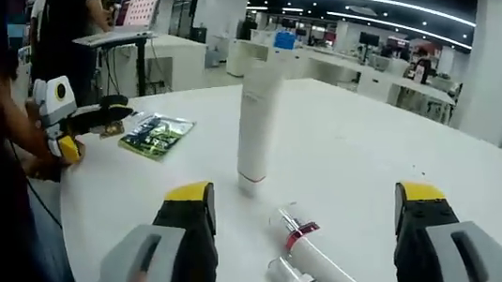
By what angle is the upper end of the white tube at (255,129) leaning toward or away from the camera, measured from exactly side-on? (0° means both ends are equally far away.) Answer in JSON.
{"direction": "toward", "degrees": 29}

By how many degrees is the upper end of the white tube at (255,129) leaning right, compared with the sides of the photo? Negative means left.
7

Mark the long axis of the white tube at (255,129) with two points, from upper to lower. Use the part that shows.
(265,63) and (249,195)

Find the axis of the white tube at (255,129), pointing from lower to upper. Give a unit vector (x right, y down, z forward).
[0.10, -0.87, -0.49]

